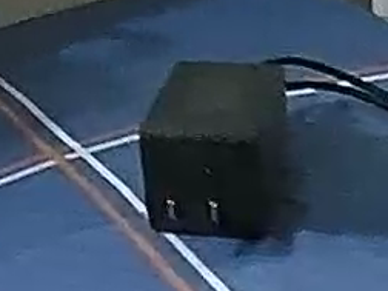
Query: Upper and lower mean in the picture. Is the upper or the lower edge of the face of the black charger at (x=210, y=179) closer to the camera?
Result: The upper edge.
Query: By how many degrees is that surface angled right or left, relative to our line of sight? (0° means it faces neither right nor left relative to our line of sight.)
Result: Left by 8°.
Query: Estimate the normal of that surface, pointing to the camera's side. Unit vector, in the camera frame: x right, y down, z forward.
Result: (-0.13, 0.43, -0.89)
